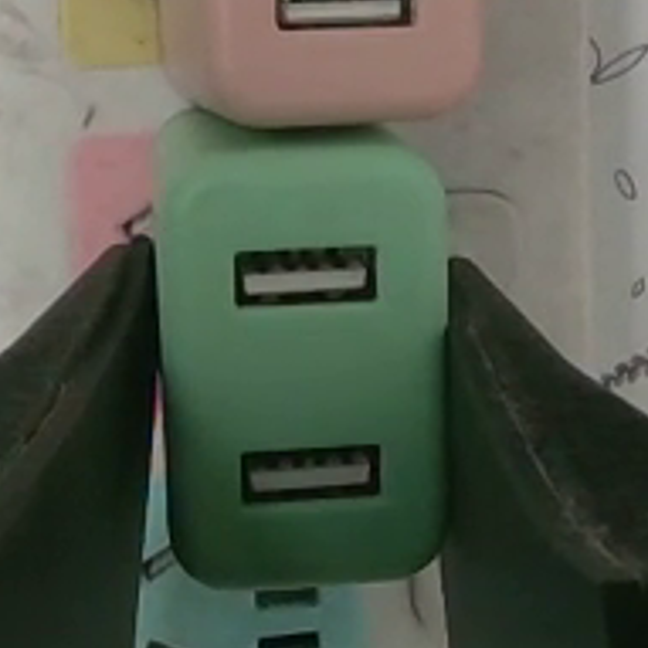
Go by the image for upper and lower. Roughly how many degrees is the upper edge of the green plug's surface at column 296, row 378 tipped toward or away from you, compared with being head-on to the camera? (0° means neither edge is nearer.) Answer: 16 degrees toward.
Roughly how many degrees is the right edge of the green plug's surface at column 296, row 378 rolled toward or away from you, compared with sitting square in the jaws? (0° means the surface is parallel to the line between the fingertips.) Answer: 3 degrees away.
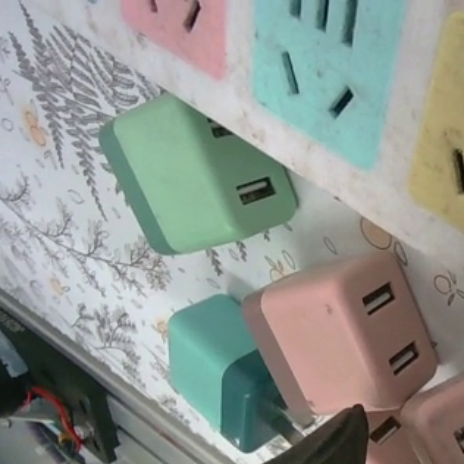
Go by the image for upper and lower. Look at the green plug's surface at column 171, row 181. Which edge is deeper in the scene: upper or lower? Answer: Lower.
